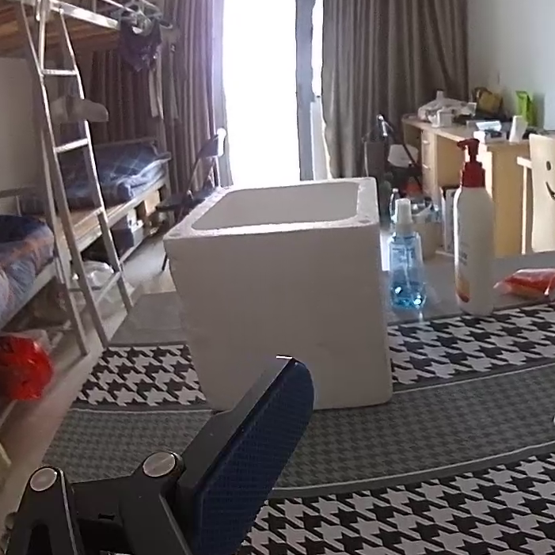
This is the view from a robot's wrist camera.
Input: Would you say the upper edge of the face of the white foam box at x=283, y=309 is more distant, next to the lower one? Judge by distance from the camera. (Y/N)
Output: N
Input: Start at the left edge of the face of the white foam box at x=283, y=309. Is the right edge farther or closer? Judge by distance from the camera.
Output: Closer.
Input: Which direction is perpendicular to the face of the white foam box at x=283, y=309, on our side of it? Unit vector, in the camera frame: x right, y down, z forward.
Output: (-0.16, 0.39, -0.91)
